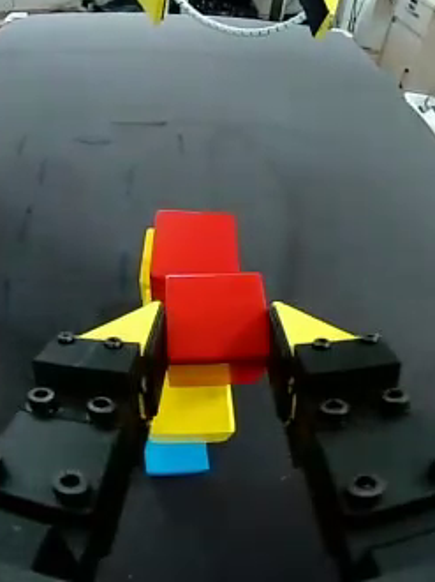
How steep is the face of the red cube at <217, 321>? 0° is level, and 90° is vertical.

6 deg

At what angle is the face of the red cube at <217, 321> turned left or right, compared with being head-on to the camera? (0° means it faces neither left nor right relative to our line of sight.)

5 deg right

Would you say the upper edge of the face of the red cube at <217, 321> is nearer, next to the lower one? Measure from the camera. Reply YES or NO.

NO

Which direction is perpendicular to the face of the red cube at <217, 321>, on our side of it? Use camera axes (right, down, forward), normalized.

(0.08, -0.41, -0.91)

